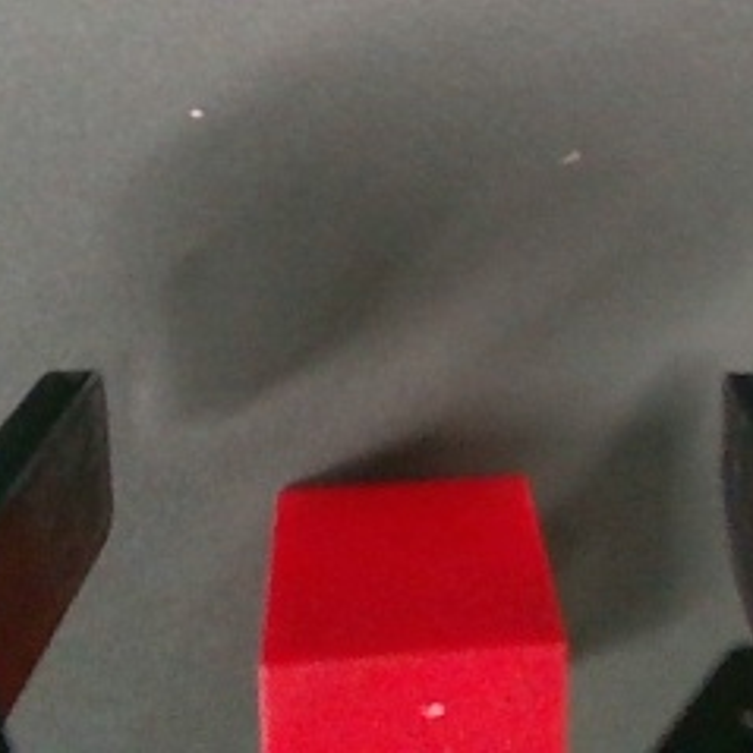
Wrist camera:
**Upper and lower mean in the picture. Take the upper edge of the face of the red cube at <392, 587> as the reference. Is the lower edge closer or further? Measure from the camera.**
Closer.

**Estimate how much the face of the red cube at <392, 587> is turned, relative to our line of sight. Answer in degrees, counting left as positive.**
6

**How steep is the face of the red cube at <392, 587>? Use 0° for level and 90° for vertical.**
88 deg.

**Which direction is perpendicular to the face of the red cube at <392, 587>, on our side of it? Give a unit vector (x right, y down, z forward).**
[-0.06, -0.91, -0.42]

